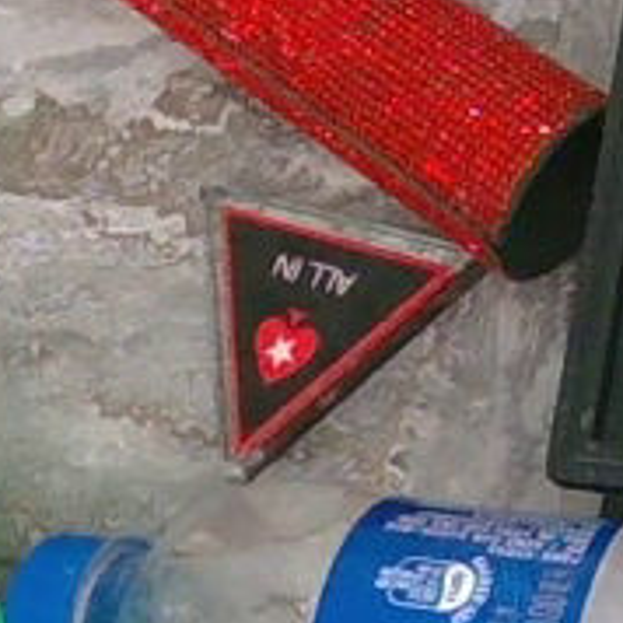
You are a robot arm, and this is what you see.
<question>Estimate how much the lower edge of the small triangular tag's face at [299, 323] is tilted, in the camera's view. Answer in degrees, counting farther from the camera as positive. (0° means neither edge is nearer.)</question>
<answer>-23</answer>
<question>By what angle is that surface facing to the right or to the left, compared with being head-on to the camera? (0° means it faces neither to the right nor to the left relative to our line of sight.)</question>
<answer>27 degrees left</answer>
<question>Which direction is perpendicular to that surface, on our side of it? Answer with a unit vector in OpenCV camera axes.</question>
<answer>(-0.41, -0.35, -0.84)</answer>
